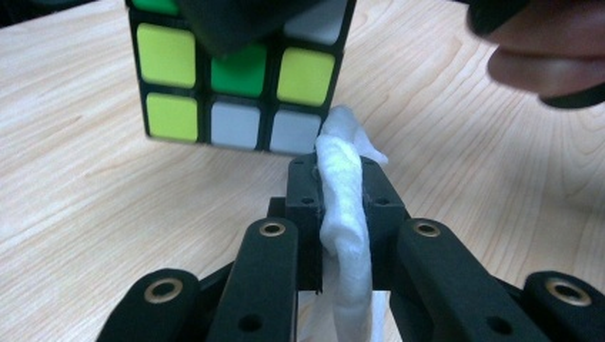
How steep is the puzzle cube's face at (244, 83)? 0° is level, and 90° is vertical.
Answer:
80 deg
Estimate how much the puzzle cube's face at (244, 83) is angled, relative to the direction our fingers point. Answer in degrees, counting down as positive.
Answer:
21
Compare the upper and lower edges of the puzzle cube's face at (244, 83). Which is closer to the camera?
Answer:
the upper edge
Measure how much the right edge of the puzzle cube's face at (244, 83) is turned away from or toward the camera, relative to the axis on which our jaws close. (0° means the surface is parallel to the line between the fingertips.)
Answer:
away from the camera by 3 deg
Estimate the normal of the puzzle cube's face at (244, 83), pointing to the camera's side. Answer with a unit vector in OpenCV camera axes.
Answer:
[0.04, 0.63, -0.78]
